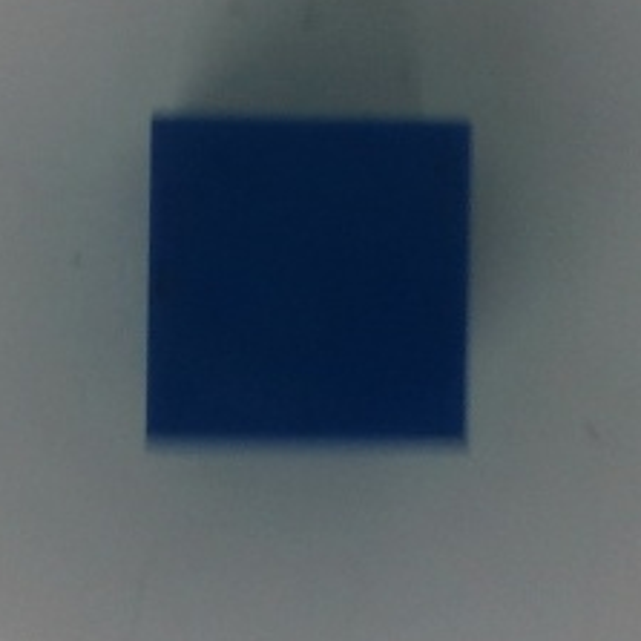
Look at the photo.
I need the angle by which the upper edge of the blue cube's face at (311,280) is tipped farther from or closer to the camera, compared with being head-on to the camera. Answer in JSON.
{"direction": "closer", "degrees": 4}
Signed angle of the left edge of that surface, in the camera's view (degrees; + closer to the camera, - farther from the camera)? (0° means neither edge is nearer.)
3
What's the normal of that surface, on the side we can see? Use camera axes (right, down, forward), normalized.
(0.05, 0.09, -0.99)
